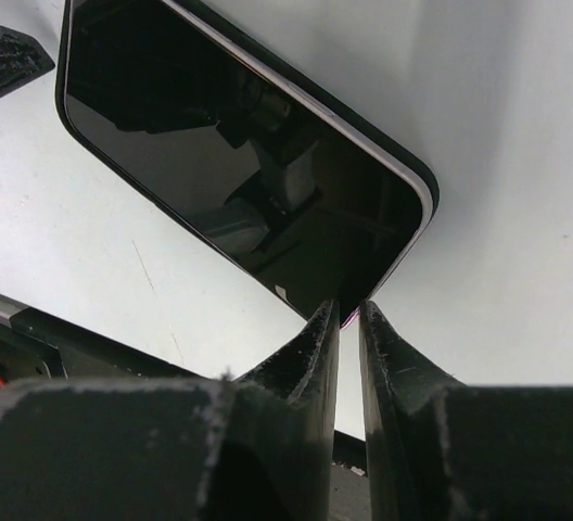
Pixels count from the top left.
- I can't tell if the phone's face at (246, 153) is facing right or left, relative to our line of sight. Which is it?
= Left
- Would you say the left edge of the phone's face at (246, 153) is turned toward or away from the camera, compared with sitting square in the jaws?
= Away
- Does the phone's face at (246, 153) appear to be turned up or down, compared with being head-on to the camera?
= Down
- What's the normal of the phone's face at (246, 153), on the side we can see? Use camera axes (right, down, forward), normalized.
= x=-0.49, y=0.39, z=-0.78
